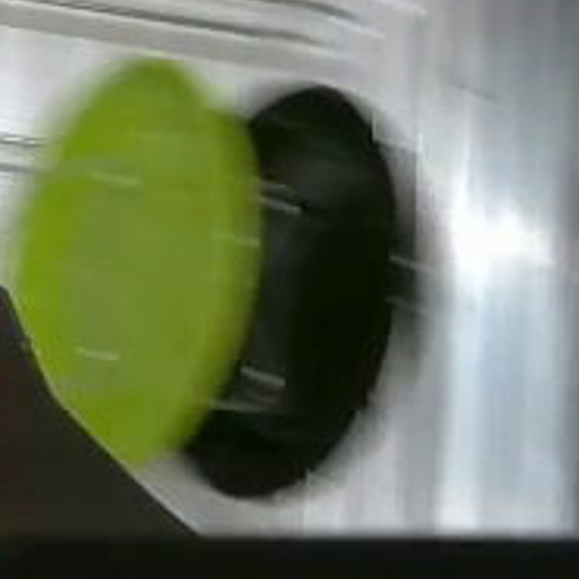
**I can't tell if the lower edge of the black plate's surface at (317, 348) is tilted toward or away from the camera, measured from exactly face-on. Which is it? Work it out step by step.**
Normal (right, down, forward): x=-0.71, y=-0.21, z=-0.67
Result: Toward the camera

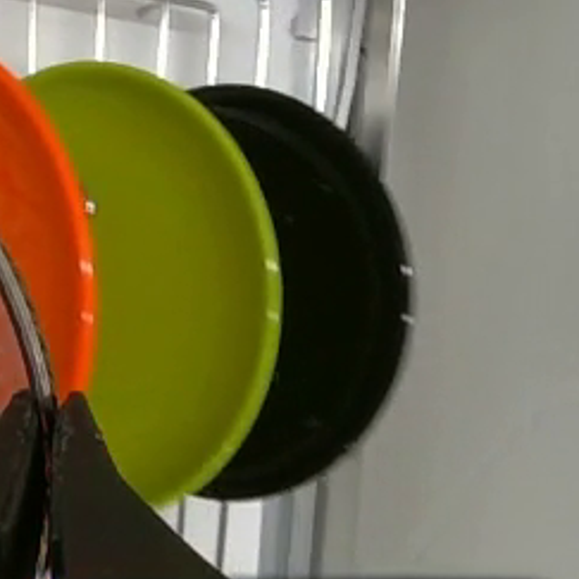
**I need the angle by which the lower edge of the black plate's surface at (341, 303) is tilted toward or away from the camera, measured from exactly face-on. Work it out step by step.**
Normal (right, down, forward): x=-0.40, y=0.05, z=-0.92
Result: Away from the camera by 4 degrees

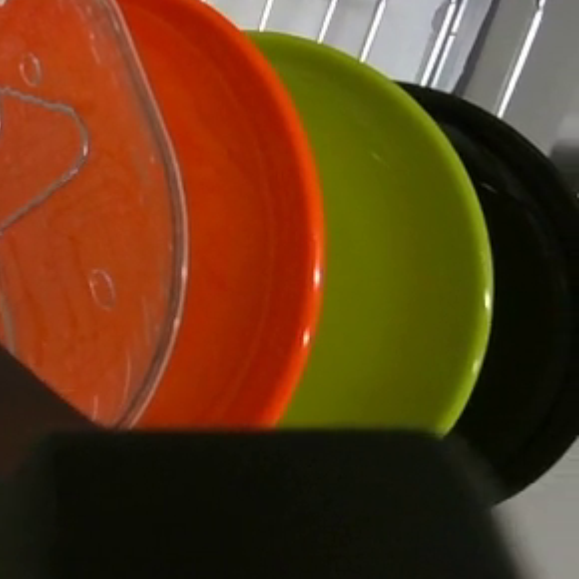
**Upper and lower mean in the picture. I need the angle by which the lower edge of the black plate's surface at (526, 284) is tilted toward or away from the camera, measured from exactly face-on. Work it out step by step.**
Normal (right, down, forward): x=-0.35, y=0.05, z=-0.93
Result: Away from the camera by 2 degrees

